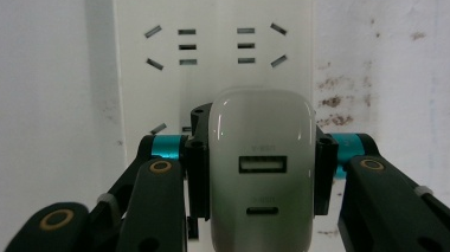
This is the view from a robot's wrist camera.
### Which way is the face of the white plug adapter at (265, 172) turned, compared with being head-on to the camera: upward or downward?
downward

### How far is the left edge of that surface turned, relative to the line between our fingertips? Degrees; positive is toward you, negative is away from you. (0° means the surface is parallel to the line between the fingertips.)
-1

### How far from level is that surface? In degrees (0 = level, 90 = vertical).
4°

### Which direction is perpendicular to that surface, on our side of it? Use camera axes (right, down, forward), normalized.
(0.00, 0.14, -0.99)

